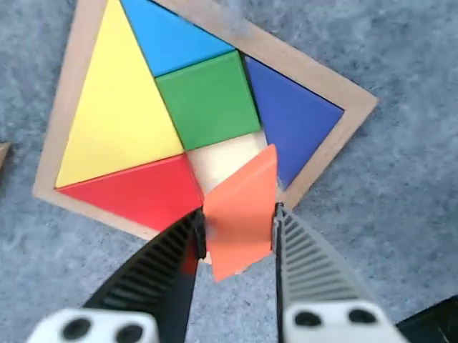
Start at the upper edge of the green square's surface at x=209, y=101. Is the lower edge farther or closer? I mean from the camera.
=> farther
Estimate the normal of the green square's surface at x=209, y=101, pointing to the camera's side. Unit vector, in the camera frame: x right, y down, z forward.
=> (-0.01, 0.49, -0.87)
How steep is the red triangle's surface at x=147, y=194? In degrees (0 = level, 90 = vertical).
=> 2°
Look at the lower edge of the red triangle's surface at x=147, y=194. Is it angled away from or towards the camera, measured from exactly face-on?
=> away from the camera
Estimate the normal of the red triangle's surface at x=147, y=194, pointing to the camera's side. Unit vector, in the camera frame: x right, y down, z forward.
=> (-0.01, 0.55, -0.84)
